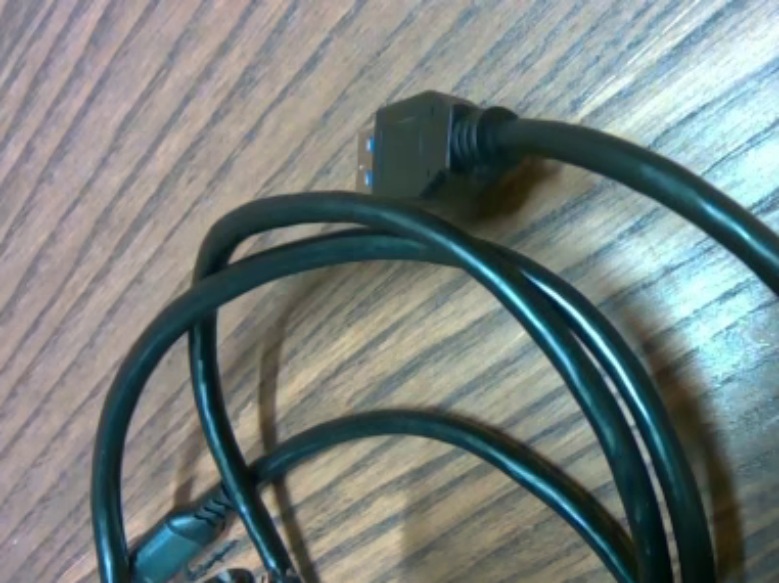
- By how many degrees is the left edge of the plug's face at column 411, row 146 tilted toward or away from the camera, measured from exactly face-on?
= 46° away.
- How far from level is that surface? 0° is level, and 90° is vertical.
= 10°.
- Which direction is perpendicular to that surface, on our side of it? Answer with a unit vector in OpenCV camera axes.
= (-0.73, -0.01, -0.68)
